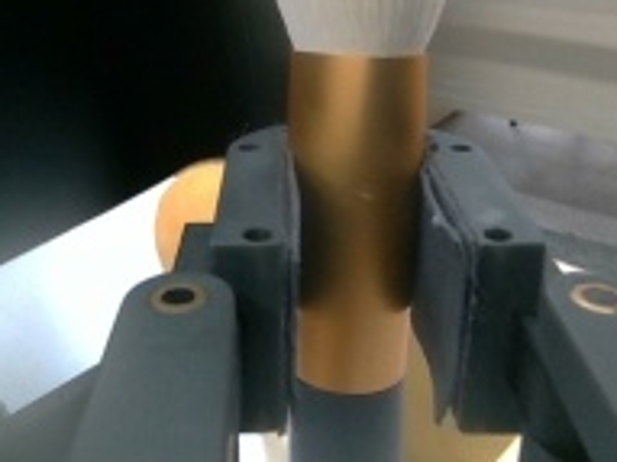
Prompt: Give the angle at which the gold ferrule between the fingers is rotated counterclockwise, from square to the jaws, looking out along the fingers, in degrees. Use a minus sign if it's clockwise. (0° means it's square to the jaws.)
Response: 0

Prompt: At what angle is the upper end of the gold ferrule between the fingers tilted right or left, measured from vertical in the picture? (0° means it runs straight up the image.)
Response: Right by 2°

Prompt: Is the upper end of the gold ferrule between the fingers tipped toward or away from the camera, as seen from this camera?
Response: Toward

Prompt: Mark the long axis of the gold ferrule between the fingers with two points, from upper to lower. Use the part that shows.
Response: 364,54 and 352,391

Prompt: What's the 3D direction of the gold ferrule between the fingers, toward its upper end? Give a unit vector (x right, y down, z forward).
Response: [0.01, -0.91, -0.42]

